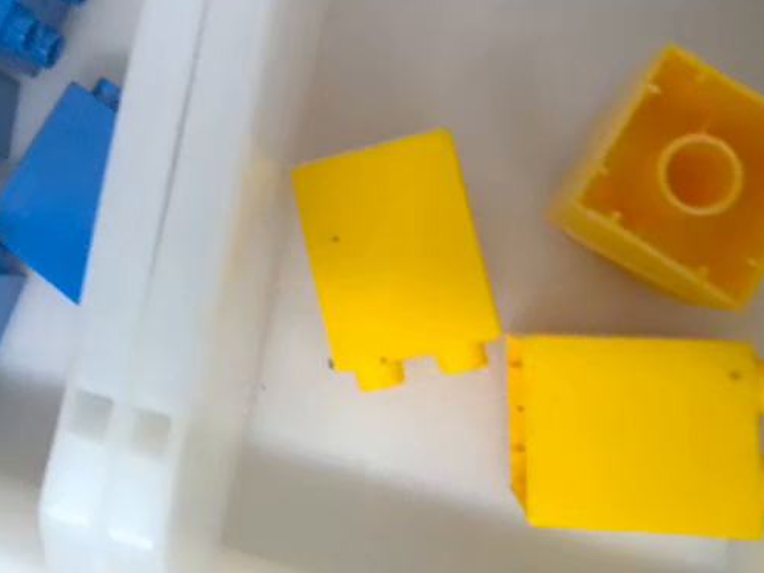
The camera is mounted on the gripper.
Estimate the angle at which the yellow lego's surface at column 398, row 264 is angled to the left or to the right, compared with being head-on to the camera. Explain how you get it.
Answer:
Normal (right, down, forward): [-0.02, 0.01, -1.00]
Result: 0 deg
